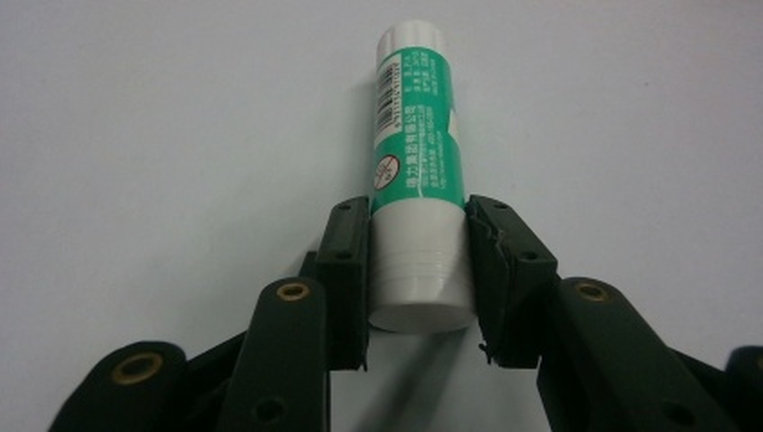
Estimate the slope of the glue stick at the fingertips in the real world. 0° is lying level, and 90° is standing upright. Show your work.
Ends: lower <424, 332>; upper <409, 20>
Axis, upper to lower (right, down, forward): x=0.00, y=0.88, z=-0.48
Up: x=0.03, y=-0.50, z=-0.86
Result: 1°
